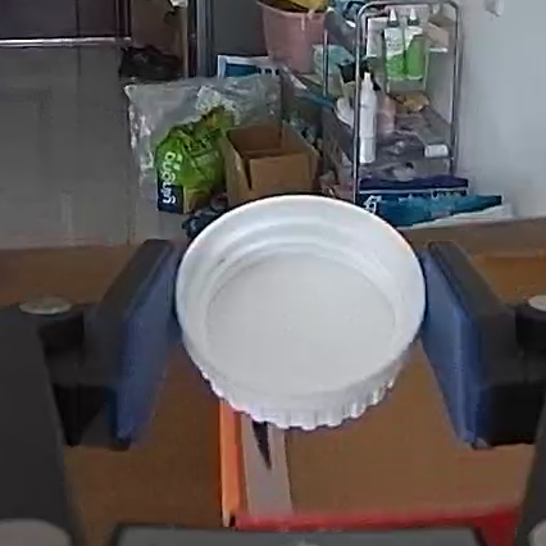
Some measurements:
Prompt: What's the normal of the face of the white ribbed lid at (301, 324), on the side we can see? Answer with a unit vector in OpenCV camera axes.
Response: [-0.01, -0.42, -0.91]

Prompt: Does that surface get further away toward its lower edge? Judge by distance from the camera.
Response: No

